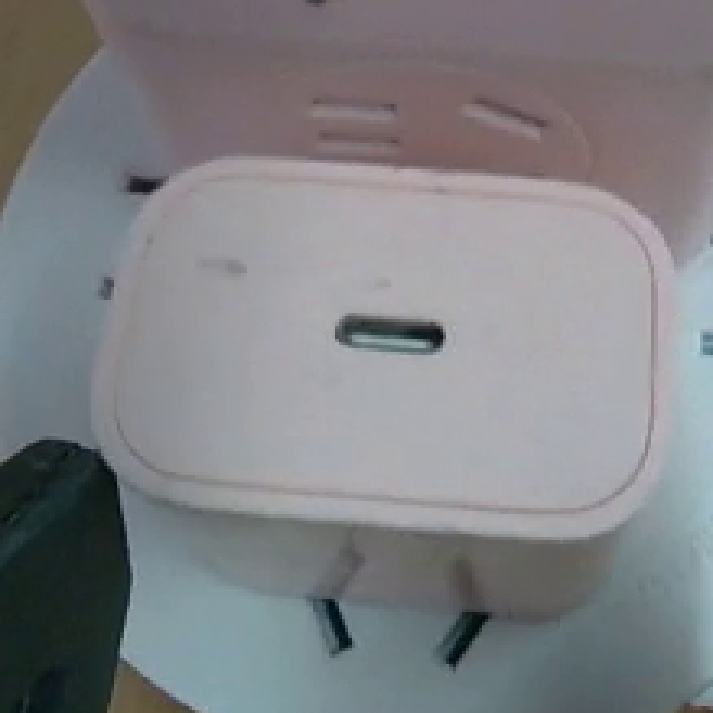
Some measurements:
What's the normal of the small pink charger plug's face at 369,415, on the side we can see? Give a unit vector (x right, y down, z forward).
(-0.06, -0.29, -0.96)
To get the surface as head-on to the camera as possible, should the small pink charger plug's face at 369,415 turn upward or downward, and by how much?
Turn it down by 14°.
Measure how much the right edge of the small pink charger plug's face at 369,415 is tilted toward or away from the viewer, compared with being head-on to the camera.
Toward by 3°.
